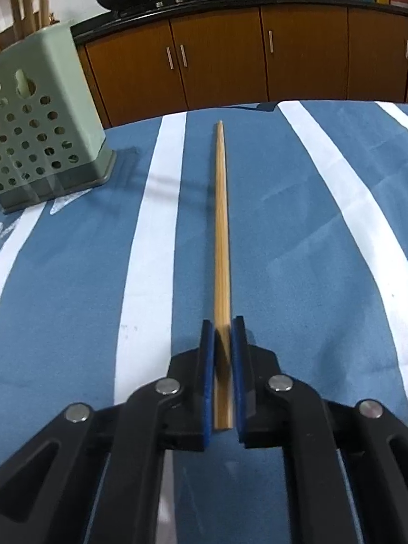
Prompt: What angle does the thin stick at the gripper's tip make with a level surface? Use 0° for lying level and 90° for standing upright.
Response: 1°

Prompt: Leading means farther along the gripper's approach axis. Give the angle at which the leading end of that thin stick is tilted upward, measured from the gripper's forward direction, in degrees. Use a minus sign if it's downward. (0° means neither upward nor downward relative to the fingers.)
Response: 34

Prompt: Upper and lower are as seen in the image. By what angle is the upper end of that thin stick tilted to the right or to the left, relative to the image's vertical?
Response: 1° to the left

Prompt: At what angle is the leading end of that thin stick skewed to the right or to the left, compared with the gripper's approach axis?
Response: 1° to the left

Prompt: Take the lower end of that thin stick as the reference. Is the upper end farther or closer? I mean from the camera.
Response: farther

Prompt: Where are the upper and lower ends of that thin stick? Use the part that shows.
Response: x=220, y=121 and x=224, y=429

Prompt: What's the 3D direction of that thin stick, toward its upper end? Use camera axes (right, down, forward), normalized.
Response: [0.03, -0.79, 0.61]

